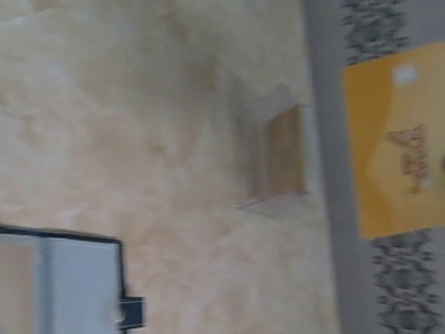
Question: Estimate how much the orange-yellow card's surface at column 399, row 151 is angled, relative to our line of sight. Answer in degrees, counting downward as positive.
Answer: -1

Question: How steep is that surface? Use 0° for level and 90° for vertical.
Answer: 71 degrees

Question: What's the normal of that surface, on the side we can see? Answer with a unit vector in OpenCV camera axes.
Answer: (-0.15, 0.00, -0.99)

